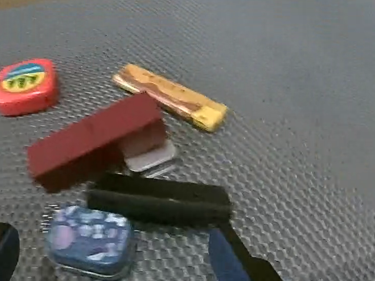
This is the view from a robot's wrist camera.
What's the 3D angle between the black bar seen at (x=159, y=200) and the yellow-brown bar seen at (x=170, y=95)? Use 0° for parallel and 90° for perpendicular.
30 deg
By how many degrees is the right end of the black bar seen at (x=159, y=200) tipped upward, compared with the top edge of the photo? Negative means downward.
-7
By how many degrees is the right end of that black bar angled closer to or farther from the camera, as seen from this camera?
3 deg farther
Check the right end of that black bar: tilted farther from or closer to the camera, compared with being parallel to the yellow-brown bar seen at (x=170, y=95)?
Farther
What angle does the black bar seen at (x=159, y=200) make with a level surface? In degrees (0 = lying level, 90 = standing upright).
4 deg
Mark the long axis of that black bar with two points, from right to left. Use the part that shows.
(x=232, y=209) and (x=86, y=190)
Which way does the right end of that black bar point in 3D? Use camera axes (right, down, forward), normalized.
(0.99, 0.13, 0.11)
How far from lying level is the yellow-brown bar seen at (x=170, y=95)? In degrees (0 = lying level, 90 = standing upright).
1 deg
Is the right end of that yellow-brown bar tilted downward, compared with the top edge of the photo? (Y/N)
Y
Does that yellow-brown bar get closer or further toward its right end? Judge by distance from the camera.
Closer
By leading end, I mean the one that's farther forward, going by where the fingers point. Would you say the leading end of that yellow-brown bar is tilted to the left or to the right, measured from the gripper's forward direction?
Left
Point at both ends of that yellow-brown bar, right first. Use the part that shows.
(x=223, y=123) and (x=116, y=69)
